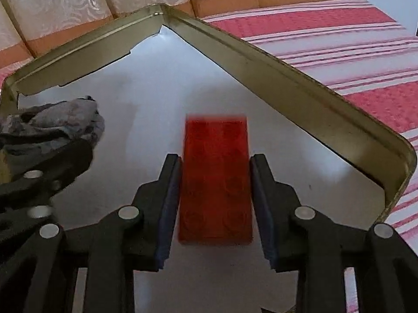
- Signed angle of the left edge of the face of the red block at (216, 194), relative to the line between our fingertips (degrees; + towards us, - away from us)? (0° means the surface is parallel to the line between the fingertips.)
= -6
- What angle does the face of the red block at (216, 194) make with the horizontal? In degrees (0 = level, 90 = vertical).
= 15°
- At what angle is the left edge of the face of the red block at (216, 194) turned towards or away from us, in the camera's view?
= away by 5°
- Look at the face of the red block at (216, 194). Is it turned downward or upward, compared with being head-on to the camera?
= up
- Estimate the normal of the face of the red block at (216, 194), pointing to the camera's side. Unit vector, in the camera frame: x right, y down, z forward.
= x=-0.10, y=-0.37, z=-0.92
